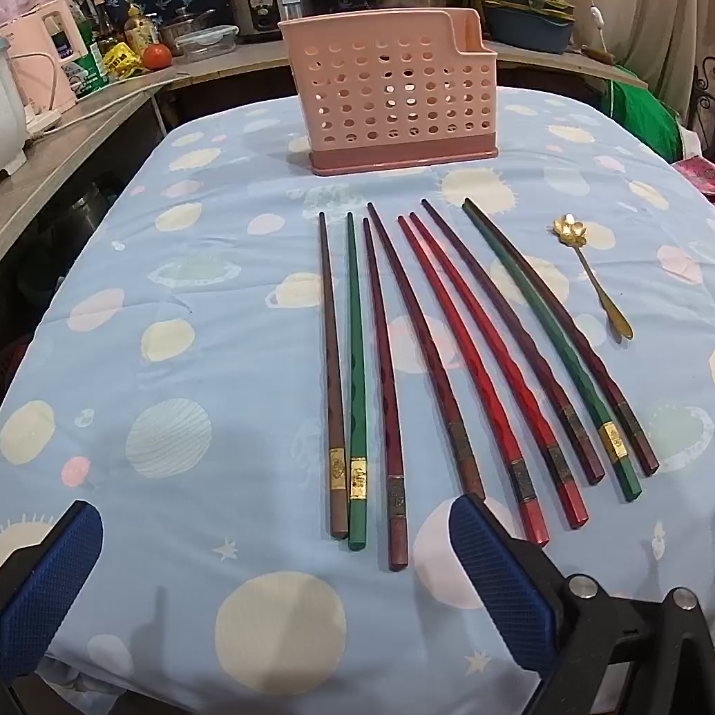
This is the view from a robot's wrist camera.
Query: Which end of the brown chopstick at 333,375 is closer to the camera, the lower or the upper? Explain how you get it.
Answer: Ends: upper 321,212; lower 339,538
Axis, lower to upper (right, down, forward): x=-0.08, y=-0.76, z=0.65
Result: the lower end
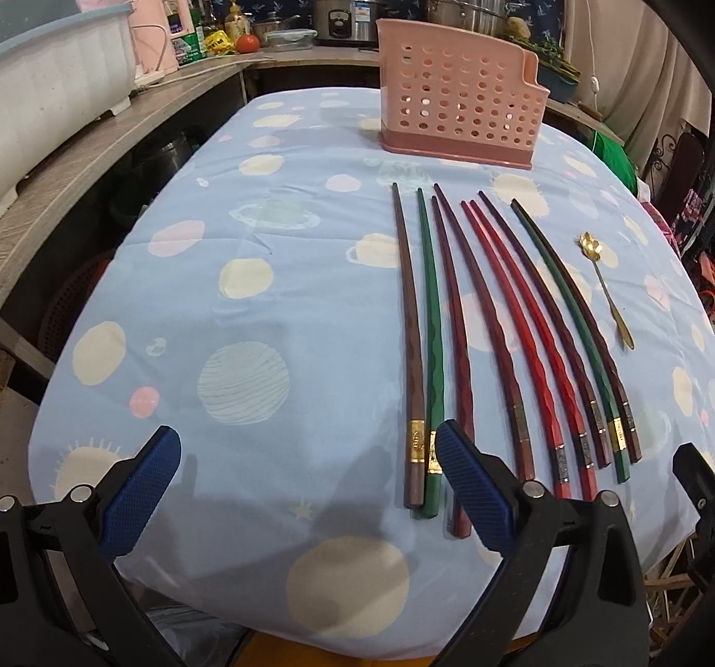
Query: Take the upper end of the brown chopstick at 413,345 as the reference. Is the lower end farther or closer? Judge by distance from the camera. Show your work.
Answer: Ends: lower 413,508; upper 393,182
Axis, upper to lower (right, down, forward): x=-0.03, y=0.84, z=-0.54
Result: closer
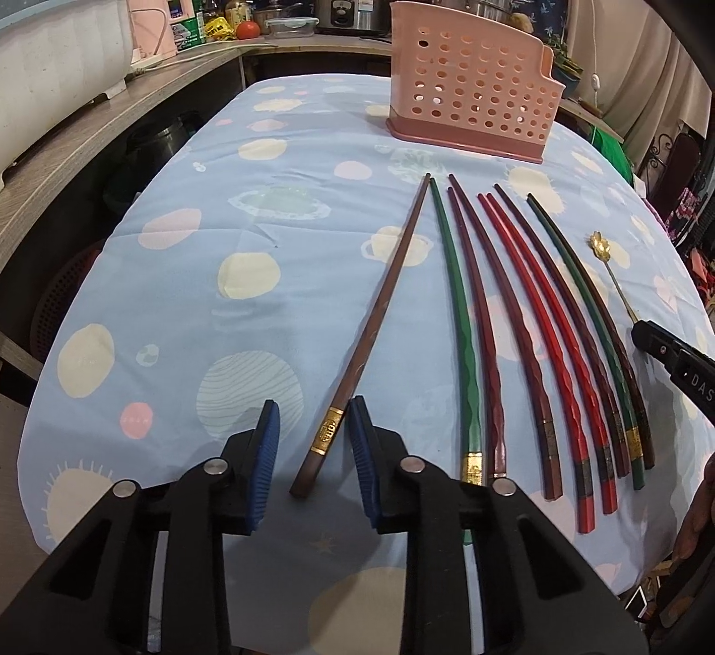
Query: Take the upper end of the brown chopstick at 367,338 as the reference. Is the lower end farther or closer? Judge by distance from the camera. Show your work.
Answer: Ends: lower 295,499; upper 427,173
Axis, upper to lower (right, down, forward): x=-0.34, y=0.79, z=-0.50
Result: closer
